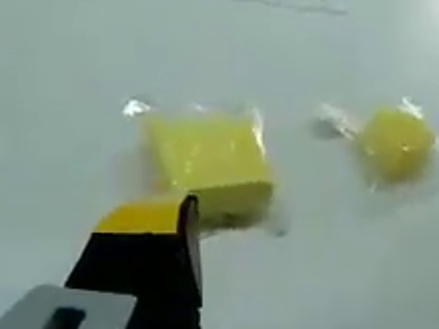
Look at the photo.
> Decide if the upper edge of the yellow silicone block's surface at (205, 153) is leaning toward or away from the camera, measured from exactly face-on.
Away
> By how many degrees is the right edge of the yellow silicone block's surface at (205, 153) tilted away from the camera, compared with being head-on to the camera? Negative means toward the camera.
15
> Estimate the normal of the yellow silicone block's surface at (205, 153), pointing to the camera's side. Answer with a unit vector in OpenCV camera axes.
(0.21, -0.64, -0.74)
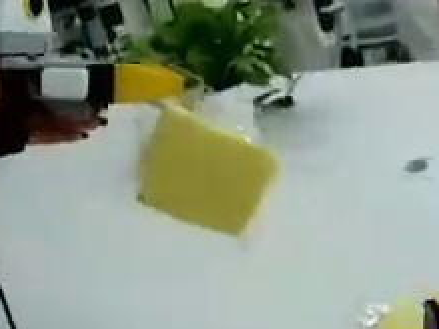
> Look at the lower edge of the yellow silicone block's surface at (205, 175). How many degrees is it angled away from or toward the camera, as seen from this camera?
Away by 10 degrees
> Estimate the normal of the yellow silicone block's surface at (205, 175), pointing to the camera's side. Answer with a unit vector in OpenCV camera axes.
(-0.03, 0.14, -0.99)
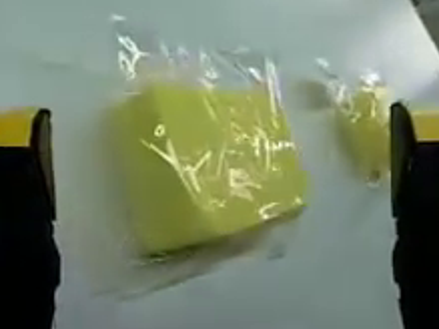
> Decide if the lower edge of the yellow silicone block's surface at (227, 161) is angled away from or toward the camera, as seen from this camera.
Toward
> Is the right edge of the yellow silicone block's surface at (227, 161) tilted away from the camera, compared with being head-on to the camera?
Yes
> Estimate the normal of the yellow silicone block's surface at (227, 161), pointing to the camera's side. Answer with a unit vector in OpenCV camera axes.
(0.67, -0.32, -0.67)
